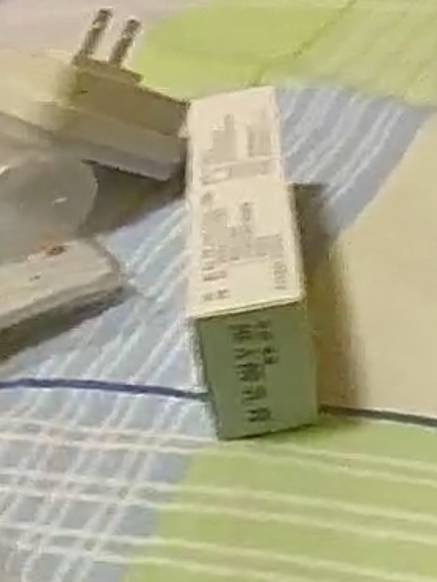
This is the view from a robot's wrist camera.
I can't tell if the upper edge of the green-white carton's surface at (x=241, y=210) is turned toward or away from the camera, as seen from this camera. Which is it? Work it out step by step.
Normal (right, down, forward): x=-0.19, y=-0.82, z=-0.54
Result: away
